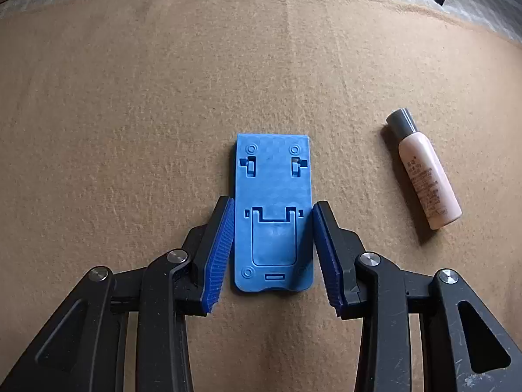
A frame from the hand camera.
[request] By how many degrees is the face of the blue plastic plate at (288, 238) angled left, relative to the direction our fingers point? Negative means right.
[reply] -4
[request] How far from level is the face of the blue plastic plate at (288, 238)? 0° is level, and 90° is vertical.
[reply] 4°.
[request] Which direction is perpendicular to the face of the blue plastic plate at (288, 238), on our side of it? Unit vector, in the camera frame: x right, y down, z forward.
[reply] (0.03, -0.15, -0.99)
